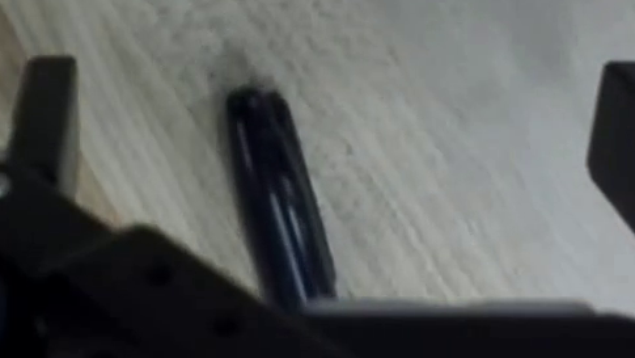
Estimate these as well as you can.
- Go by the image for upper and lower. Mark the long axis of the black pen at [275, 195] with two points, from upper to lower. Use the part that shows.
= [247, 86] and [304, 309]
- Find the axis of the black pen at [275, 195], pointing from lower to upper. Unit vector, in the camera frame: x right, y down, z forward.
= x=-0.22, y=-0.92, z=-0.33
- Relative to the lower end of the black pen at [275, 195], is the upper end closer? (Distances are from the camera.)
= Yes.
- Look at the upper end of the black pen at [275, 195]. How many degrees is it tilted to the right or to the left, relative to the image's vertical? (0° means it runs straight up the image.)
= To the left by 14 degrees.
